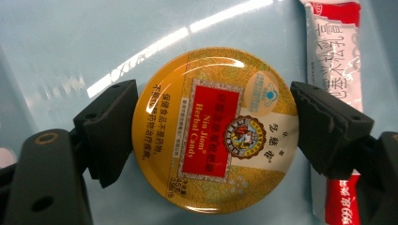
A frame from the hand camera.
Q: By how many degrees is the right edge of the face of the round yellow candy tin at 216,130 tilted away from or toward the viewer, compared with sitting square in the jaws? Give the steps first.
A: Normal (right, down, forward): (0.09, 0.10, -0.99)
Line between the fingertips: (1.00, 0.00, 0.00)
Result: 5° away from the viewer
